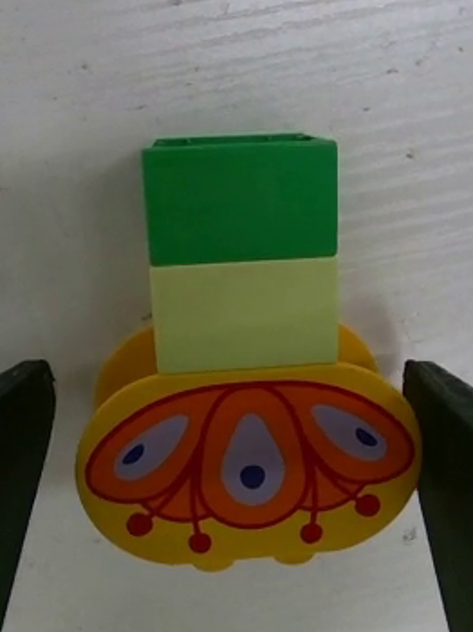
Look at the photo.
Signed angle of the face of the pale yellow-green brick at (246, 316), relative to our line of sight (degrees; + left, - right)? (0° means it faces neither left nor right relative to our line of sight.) -6
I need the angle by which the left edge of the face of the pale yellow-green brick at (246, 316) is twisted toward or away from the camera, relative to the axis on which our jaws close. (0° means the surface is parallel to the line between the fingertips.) toward the camera by 6°
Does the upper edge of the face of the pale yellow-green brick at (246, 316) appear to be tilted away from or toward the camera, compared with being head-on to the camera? toward the camera
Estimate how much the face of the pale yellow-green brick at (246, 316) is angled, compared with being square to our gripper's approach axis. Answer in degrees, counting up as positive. 36
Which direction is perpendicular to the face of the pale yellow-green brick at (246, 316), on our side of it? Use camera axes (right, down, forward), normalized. [0.09, 0.28, -0.96]
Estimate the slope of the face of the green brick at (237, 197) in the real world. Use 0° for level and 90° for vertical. 1°
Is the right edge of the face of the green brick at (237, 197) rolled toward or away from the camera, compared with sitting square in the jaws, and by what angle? away from the camera by 6°
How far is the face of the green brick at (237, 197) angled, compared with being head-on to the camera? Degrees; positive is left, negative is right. -5
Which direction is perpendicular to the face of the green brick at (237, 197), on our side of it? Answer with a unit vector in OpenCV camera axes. [0.08, 0.26, -0.96]
